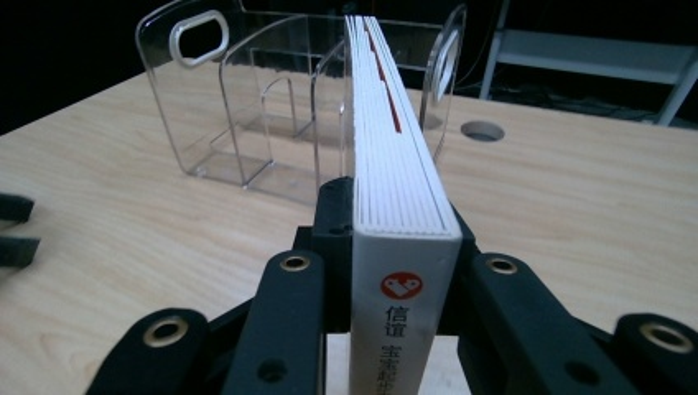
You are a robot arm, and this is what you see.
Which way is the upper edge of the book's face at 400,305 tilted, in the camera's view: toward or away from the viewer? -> Toward
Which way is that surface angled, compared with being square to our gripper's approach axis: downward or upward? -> Down
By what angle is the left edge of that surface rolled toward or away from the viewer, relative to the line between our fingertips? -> 1° away
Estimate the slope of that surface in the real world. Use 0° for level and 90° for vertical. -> 82°
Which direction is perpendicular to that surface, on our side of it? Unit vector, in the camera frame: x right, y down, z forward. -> x=-0.01, y=0.53, z=-0.85
